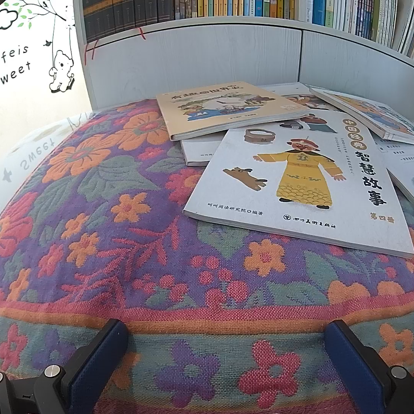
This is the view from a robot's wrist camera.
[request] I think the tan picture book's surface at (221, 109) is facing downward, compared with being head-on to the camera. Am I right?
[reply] Nope
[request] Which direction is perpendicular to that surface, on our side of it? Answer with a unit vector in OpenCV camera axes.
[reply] (-0.14, -0.74, -0.65)
